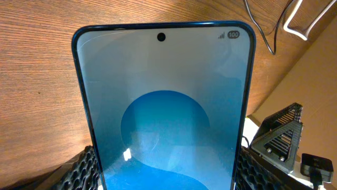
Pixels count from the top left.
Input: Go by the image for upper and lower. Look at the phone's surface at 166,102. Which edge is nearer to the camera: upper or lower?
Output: Upper.
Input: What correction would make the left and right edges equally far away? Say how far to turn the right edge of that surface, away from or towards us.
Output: Turn it away from us by 2 degrees.
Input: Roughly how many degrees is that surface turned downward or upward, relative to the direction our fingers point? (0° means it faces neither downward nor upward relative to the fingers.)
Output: Up by 6 degrees.
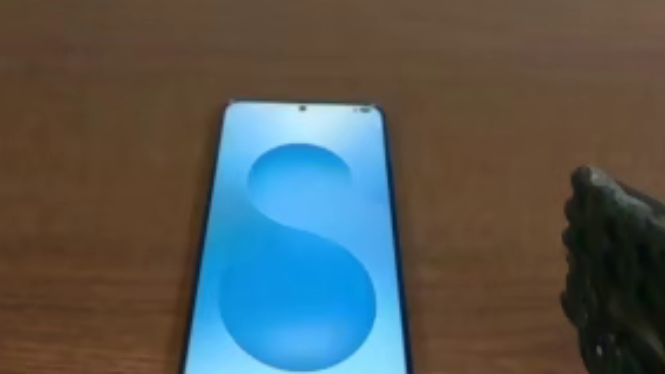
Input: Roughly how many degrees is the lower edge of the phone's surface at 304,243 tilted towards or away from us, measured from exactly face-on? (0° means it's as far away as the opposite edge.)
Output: Towards by 39 degrees.
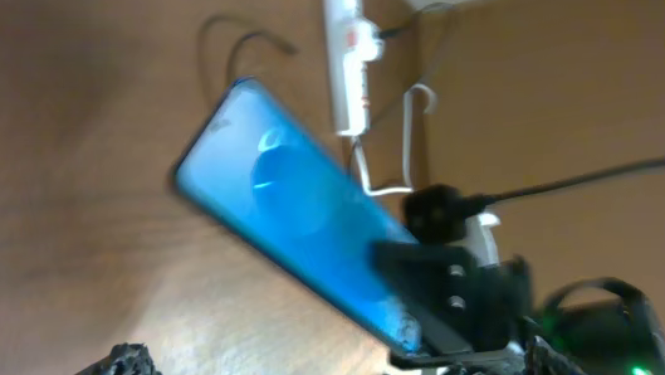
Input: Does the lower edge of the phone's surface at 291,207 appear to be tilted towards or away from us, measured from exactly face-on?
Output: Towards.
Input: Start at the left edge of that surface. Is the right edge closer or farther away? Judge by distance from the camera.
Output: Farther away.
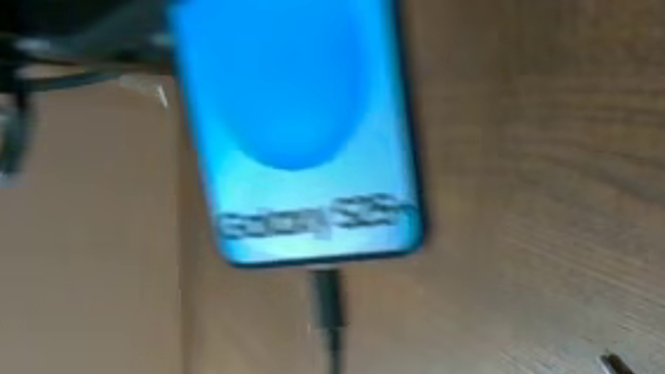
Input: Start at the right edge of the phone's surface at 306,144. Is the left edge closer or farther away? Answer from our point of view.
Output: Farther away.
